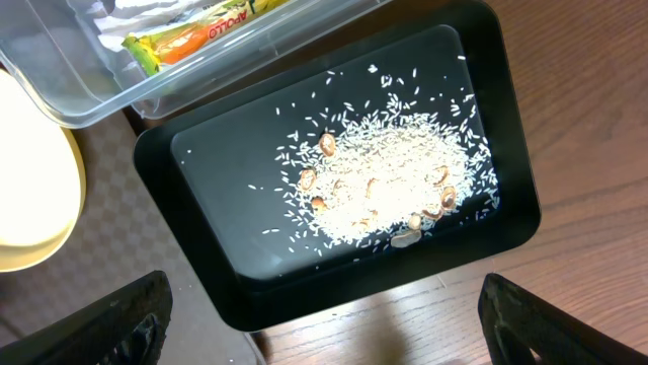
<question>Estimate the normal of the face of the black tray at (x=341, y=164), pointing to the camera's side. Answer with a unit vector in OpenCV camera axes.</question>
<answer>x=-0.02, y=0.29, z=-0.96</answer>
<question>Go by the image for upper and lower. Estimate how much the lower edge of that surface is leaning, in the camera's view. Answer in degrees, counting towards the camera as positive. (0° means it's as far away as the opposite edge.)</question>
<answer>-14</answer>
